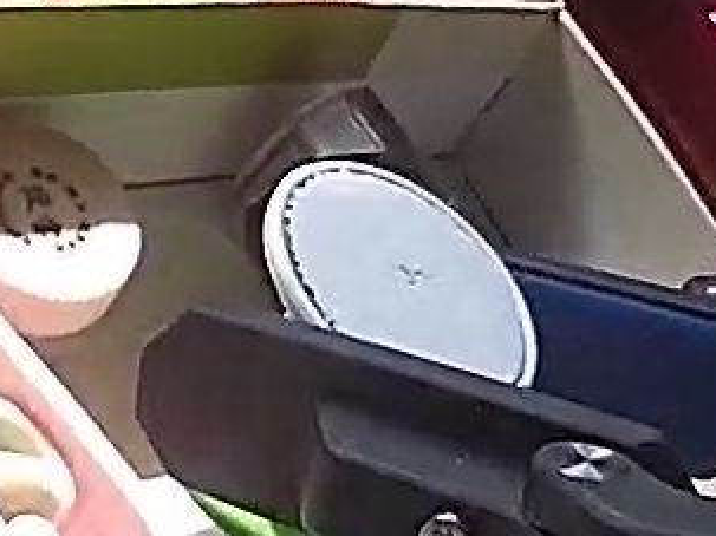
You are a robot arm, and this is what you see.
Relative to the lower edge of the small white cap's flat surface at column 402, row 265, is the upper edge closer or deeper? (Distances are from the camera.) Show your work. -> Normal (right, down, forward): x=0.52, y=-0.60, z=-0.61
Result: deeper
